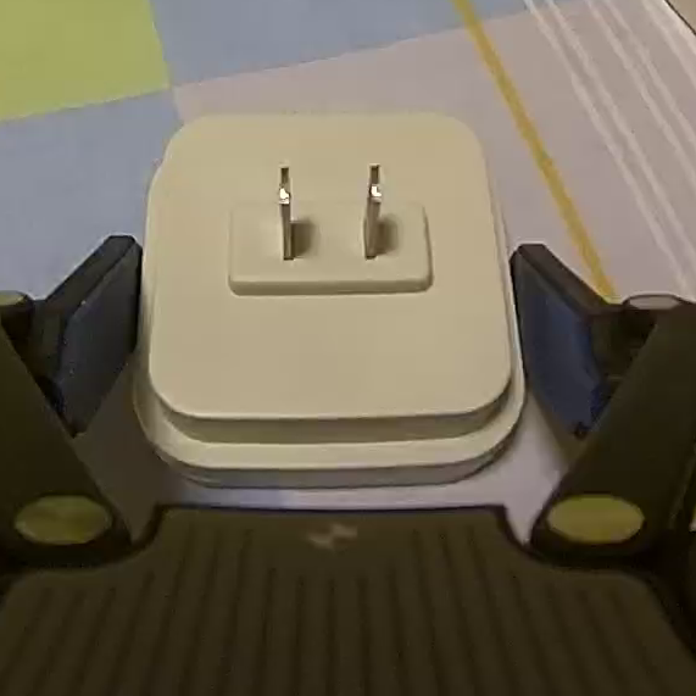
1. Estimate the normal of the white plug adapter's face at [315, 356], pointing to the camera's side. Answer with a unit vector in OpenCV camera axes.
(0.03, -0.30, -0.95)
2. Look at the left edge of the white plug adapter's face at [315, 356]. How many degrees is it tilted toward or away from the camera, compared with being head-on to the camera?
0 deg
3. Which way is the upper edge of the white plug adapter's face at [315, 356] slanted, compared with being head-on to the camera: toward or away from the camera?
Away from the camera
